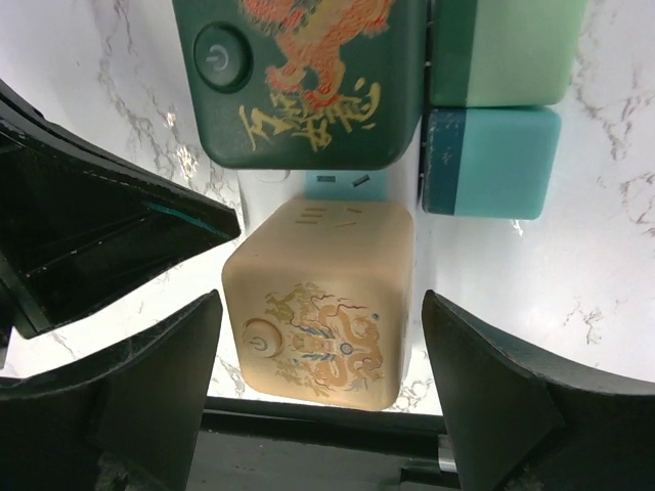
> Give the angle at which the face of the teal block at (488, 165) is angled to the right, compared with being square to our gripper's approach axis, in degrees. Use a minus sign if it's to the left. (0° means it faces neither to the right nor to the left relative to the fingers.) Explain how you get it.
Normal (right, down, forward): x=-0.19, y=0.44, z=-0.88
Fingers: x=-0.01, y=-0.76, z=0.65
Result: -13
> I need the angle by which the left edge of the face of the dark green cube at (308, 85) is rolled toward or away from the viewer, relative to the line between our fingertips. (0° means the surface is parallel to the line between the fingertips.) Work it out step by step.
Normal (right, down, forward): x=-0.23, y=0.47, z=-0.85
Line between the fingertips: x=1.00, y=-0.01, z=0.01
Result: 14 deg away from the viewer
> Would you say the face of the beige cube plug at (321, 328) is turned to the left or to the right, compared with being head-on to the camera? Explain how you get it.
Normal (right, down, forward): x=-0.25, y=0.39, z=-0.88
Result: to the left
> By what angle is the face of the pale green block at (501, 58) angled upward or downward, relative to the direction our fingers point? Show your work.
Normal (right, down, forward): x=-0.19, y=0.49, z=-0.85
Fingers: x=-0.01, y=-0.76, z=0.65
Result: 19 deg upward
